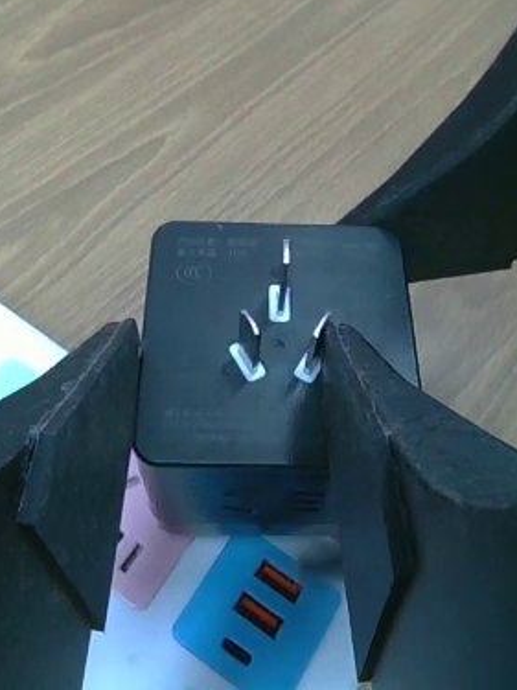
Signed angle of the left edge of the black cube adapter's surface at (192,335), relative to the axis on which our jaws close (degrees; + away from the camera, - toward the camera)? -4
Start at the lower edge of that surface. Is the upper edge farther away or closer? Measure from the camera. farther away
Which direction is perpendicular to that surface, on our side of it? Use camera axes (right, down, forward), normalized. (0.06, -0.43, -0.90)
